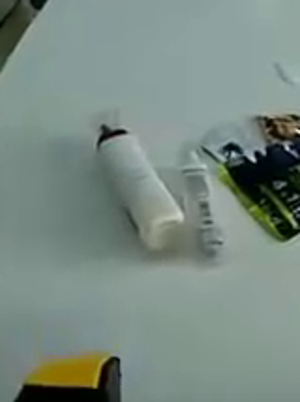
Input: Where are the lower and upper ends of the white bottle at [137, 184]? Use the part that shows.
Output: [173, 241] and [104, 124]
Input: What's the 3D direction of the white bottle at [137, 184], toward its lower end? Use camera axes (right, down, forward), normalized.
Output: x=0.44, y=0.67, z=-0.61
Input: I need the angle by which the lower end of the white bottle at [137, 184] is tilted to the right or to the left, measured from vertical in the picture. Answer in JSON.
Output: {"direction": "right", "degrees": 31}
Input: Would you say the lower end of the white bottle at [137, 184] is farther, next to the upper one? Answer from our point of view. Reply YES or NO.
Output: NO
